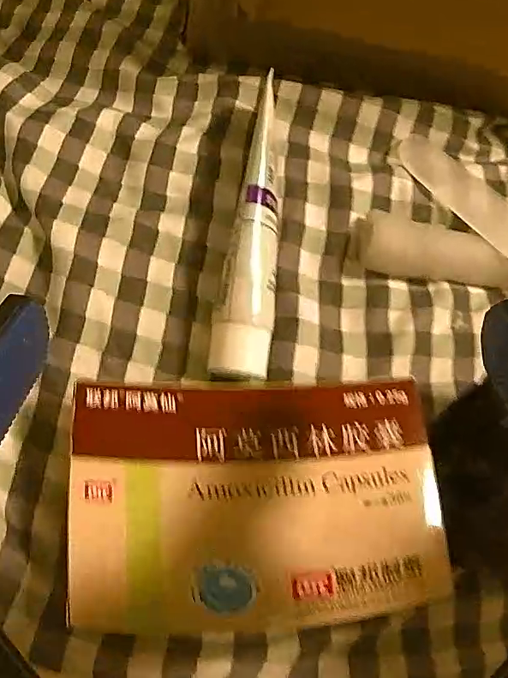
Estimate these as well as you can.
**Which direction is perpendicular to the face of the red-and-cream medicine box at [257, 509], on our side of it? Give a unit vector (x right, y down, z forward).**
[0.15, -0.36, -0.92]

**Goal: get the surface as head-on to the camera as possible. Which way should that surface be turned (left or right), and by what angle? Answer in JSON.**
{"turn": "left", "degrees": 9}

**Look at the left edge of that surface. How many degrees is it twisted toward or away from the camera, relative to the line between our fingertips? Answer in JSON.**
{"direction": "toward", "degrees": 9}

